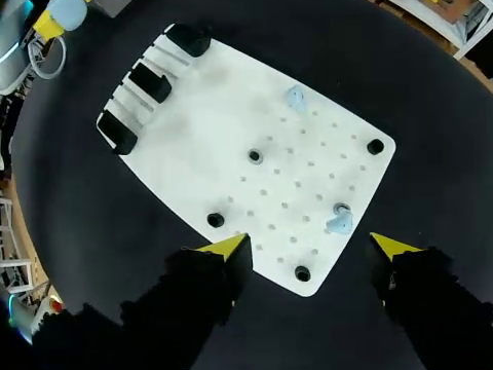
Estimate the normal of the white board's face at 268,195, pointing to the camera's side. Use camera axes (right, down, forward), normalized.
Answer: x=-0.18, y=-0.08, z=-0.98
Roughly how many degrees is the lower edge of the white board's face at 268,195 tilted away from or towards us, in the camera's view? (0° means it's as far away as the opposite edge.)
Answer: 2 degrees towards
